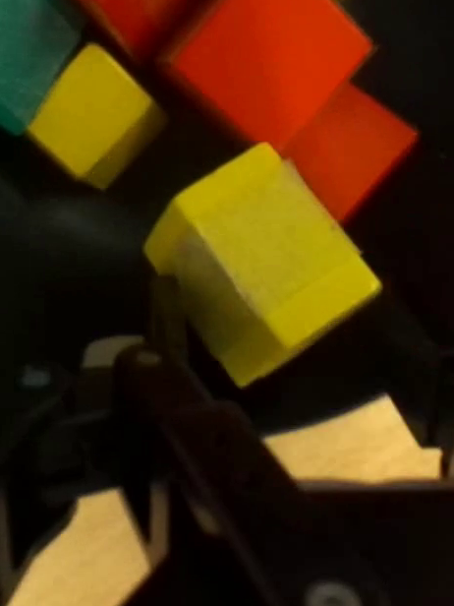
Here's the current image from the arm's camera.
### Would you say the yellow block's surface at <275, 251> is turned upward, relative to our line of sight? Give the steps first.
Normal (right, down, forward): (0.16, -0.32, -0.93)
Result: Yes.

